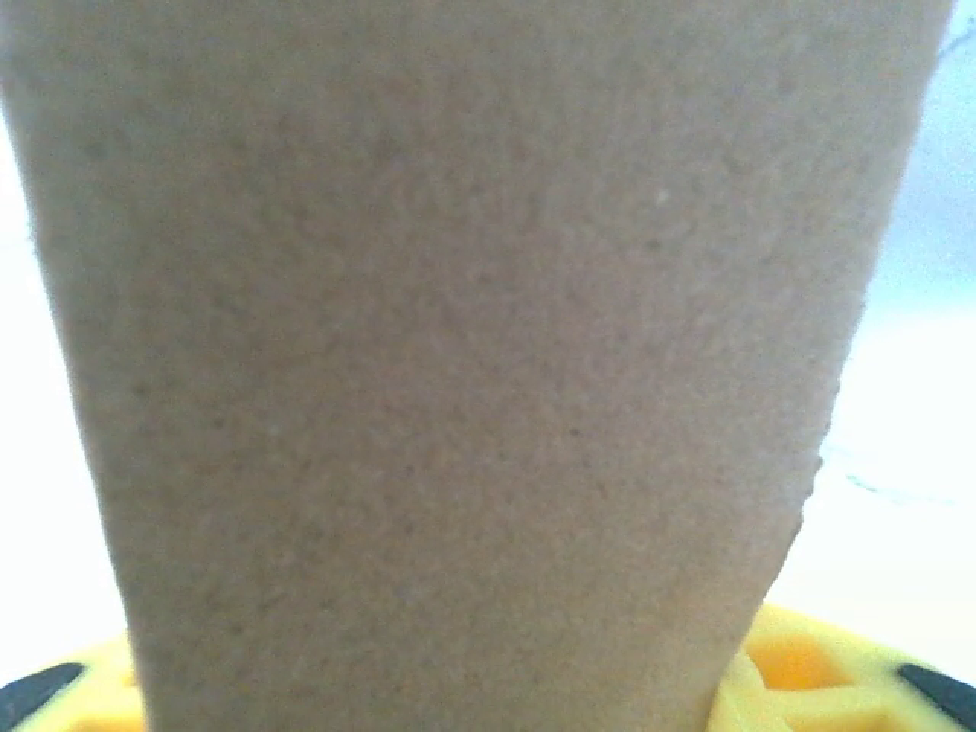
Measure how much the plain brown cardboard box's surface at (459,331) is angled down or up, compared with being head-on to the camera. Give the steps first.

Normal (right, down, forward): (0.24, 0.28, -0.93)
Result: down by 13°

